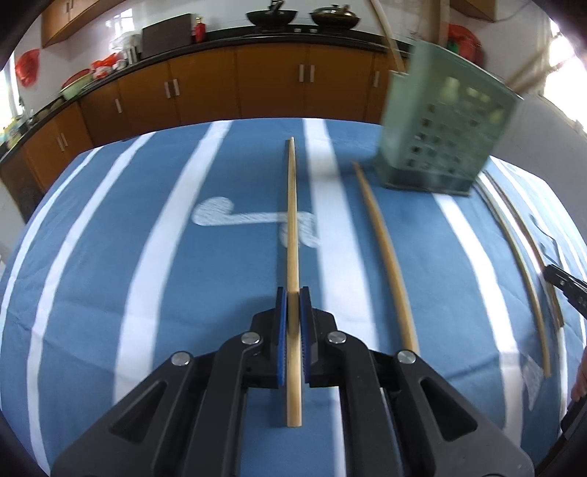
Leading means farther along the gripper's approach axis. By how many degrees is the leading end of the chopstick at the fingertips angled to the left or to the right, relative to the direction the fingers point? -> 0°
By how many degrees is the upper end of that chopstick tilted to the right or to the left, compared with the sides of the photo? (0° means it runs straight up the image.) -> 1° left
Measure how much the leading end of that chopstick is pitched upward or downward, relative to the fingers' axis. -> 36° up
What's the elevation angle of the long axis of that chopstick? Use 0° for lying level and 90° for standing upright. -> 1°
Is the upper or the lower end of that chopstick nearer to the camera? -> lower
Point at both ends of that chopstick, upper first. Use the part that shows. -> (291, 137) and (294, 426)
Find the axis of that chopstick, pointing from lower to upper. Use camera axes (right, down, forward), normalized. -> x=-0.01, y=-0.78, z=0.63
